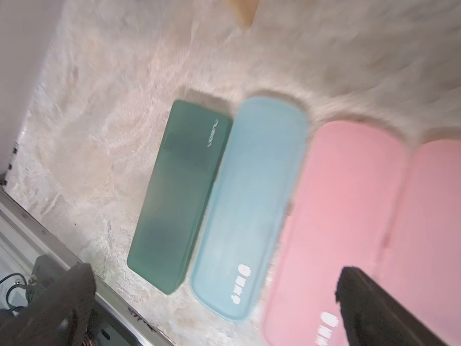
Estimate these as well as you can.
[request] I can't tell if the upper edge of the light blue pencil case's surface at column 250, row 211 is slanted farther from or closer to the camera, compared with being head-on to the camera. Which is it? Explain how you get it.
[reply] Normal (right, down, forward): [-0.35, 0.09, -0.93]
Result: Closer to the camera.
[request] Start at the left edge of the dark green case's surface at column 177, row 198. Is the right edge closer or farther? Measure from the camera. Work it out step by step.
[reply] Normal (right, down, forward): [-0.31, 0.05, -0.95]
Result: Closer.
